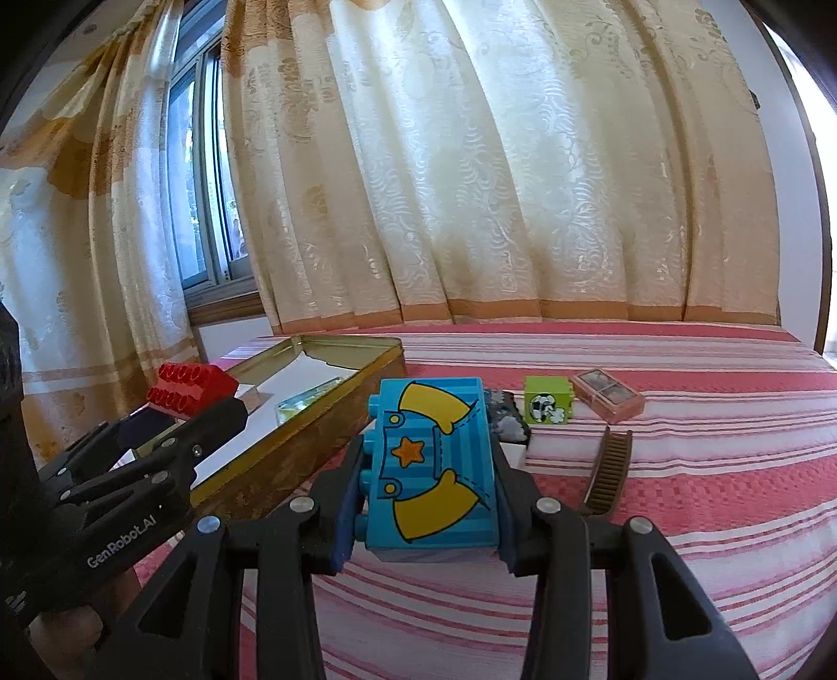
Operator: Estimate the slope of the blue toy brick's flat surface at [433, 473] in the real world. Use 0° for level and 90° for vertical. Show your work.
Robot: Normal (right, down, forward): [-0.05, -0.74, -0.67]
Up: [-0.15, -0.94, -0.32]
Result: 23 degrees.
